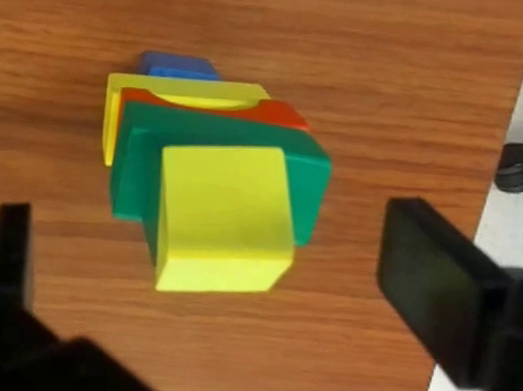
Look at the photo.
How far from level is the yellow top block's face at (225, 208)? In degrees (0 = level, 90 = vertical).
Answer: 48°.
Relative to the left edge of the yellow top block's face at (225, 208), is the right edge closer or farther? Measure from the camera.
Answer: Farther.
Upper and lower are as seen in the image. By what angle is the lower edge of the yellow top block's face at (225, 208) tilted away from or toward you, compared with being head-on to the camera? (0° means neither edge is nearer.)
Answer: Toward by 25°.
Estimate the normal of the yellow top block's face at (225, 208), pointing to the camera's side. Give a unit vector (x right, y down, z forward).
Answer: x=0.23, y=-0.43, z=-0.87
